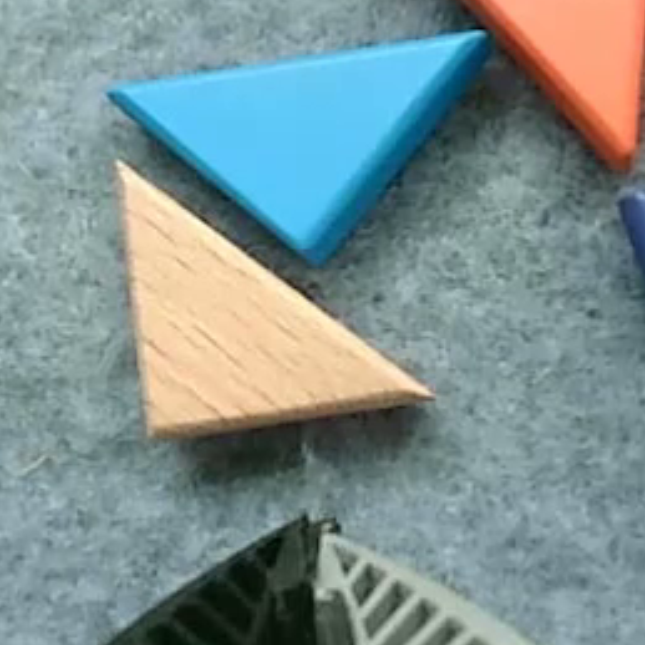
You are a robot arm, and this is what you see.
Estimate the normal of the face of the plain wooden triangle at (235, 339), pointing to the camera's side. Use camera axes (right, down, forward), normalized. x=-0.19, y=-0.14, z=-0.97
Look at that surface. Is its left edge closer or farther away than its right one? Farther away.
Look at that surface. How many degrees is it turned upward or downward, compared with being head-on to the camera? Up by 8 degrees.
